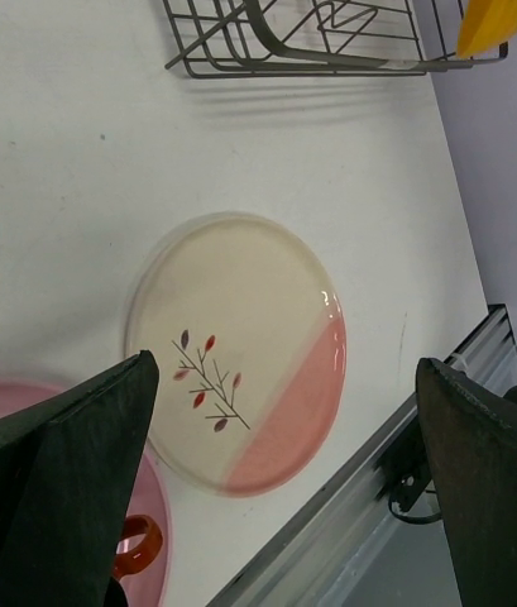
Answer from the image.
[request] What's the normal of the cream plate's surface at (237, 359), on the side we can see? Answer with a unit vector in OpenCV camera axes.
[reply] (0.65, -0.09, -0.76)
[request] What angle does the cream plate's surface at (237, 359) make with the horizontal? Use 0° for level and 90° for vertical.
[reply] 1°
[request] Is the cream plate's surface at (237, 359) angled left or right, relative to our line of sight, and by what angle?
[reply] right by 38°
